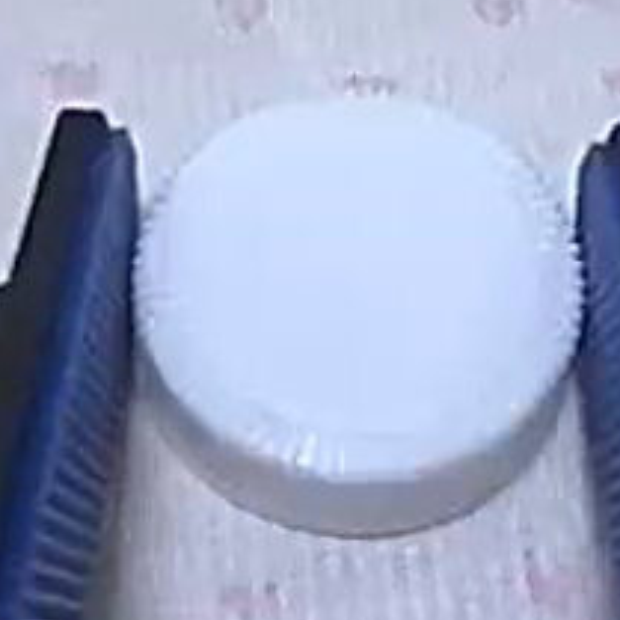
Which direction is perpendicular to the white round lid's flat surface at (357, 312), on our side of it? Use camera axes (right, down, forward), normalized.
x=0.04, y=-0.41, z=-0.91
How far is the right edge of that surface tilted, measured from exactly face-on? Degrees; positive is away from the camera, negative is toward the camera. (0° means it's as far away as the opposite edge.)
4
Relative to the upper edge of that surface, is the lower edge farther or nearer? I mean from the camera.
nearer
